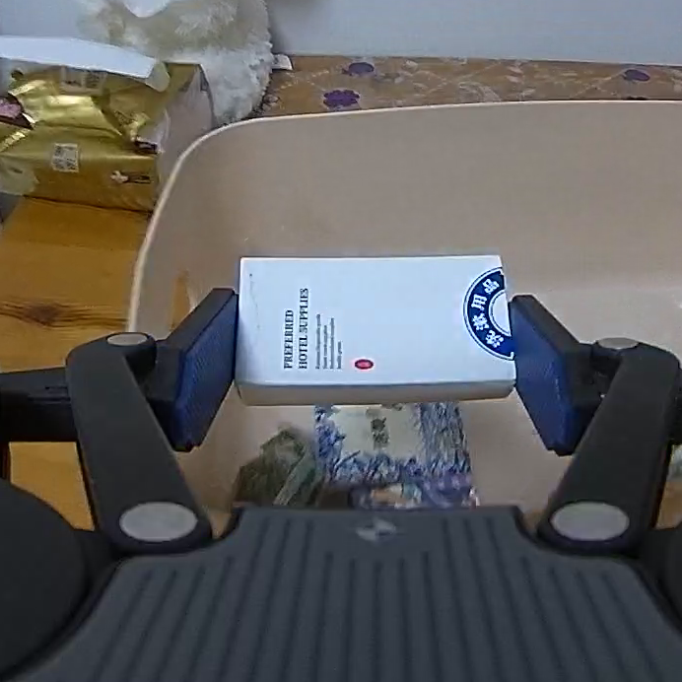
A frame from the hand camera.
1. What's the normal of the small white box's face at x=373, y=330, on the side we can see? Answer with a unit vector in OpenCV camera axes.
x=-0.02, y=-0.37, z=-0.93
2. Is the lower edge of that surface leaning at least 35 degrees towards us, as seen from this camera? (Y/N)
N
